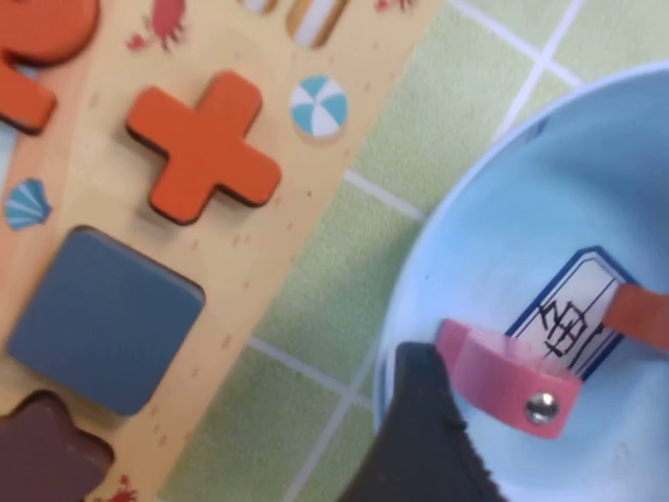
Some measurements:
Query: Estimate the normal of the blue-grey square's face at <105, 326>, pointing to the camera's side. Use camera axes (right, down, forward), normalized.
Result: [0.10, 0.07, -0.99]
